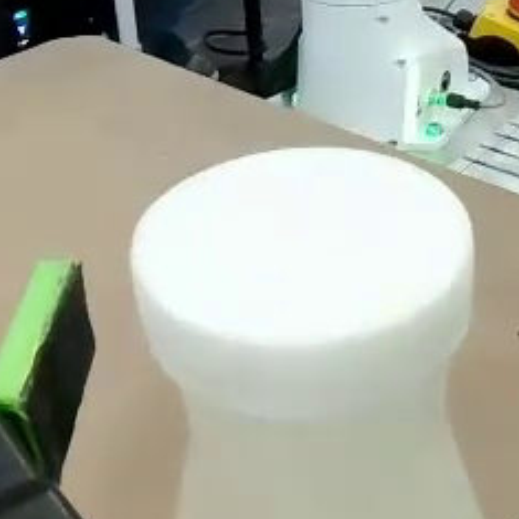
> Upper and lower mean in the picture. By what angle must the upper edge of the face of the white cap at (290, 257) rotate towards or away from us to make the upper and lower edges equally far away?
turn it 52 deg towards us
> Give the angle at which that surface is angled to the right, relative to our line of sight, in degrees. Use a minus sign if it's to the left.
-6
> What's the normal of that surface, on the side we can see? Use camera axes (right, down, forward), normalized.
(-0.08, -0.79, -0.61)
